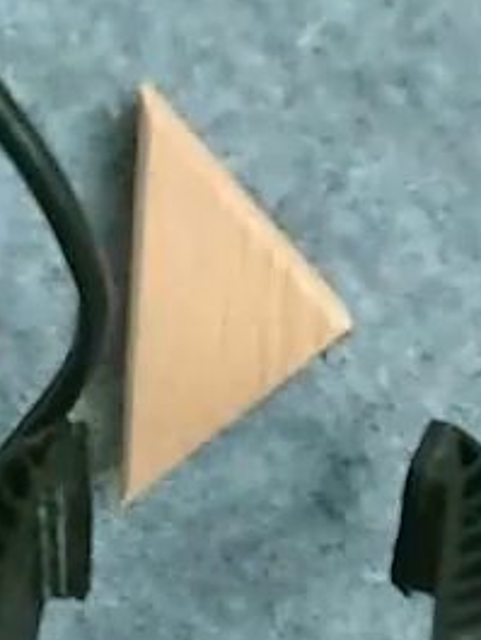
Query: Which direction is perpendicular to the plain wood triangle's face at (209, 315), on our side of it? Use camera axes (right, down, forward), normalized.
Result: x=0.00, y=0.28, z=-0.96
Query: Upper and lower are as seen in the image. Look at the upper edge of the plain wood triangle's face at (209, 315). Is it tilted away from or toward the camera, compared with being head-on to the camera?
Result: toward the camera
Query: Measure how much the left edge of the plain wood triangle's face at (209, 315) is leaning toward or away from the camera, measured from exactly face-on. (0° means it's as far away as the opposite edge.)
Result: away from the camera by 1°
